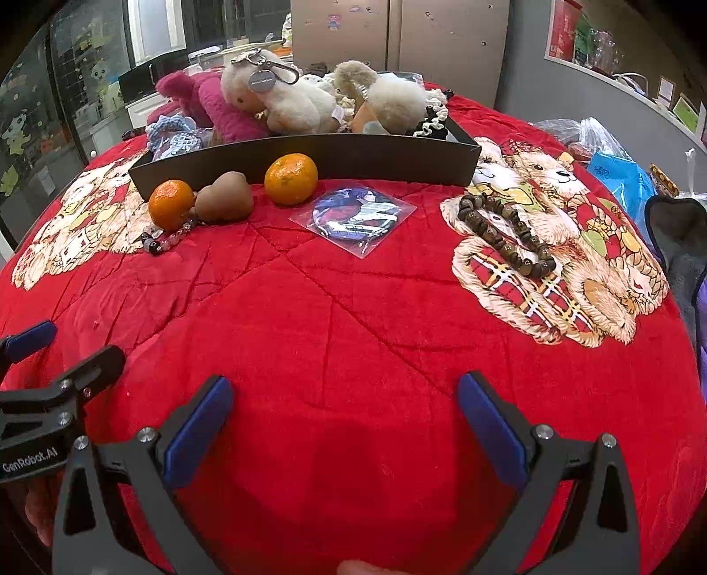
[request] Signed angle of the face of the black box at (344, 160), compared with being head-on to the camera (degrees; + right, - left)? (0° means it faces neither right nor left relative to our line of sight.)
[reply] 0
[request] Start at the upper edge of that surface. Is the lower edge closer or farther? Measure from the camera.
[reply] farther
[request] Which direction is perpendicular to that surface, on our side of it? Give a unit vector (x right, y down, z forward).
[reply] (0.02, 0.80, -0.60)
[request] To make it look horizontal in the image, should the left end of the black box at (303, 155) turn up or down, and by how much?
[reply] turn it 2 degrees up
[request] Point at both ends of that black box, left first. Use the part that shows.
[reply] (129, 181) and (478, 170)
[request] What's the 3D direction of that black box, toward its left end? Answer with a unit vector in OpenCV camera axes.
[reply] (-1.00, -0.02, -0.05)
